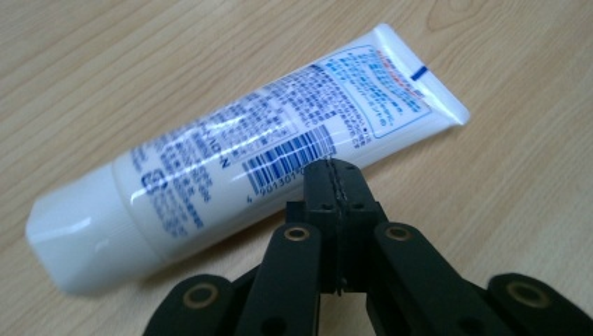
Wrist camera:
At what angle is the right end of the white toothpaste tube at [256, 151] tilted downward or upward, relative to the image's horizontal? Upward by 28°.
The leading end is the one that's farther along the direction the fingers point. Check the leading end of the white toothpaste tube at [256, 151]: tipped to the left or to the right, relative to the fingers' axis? To the right.
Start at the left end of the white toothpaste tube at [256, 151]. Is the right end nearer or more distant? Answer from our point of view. More distant.
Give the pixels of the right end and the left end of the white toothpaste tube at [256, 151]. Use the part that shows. [443, 53] and [43, 264]
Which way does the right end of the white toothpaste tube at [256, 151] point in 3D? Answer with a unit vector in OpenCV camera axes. x=0.85, y=-0.48, z=0.22
